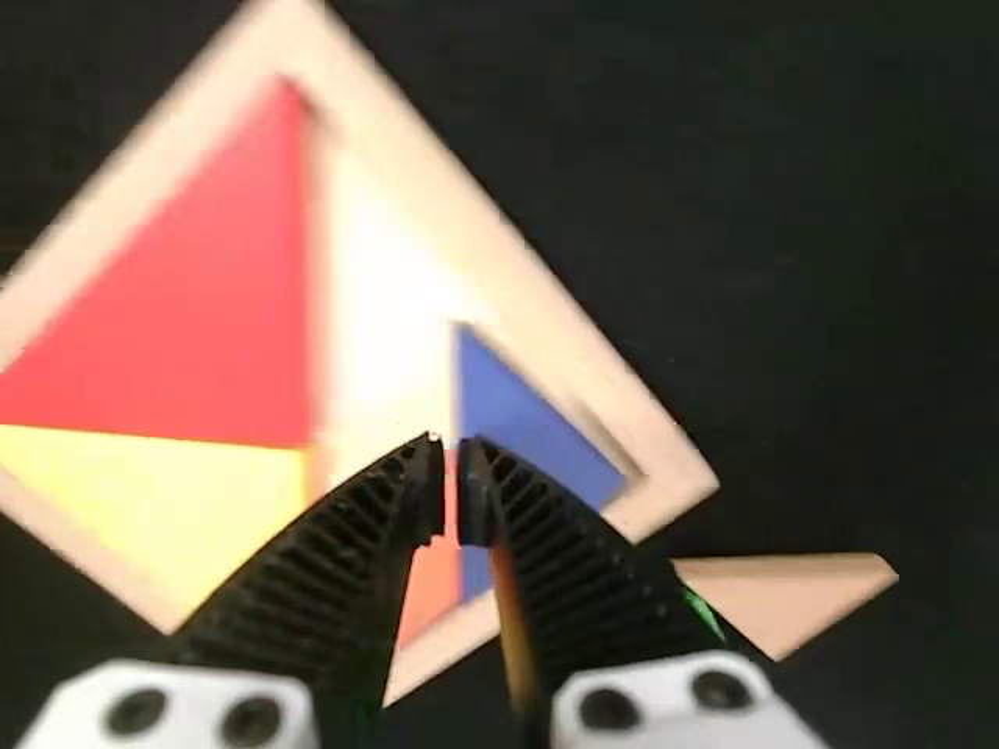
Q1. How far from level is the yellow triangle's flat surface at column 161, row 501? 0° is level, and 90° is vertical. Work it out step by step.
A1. Normal (right, down, forward): [-0.01, 0.39, -0.92]
Up: [0.00, 0.39, -0.92]
Result: 1 degree.

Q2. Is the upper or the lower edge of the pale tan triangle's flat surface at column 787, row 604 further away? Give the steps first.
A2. Normal (right, down, forward): [-0.04, 0.42, -0.91]
Result: The lower edge.

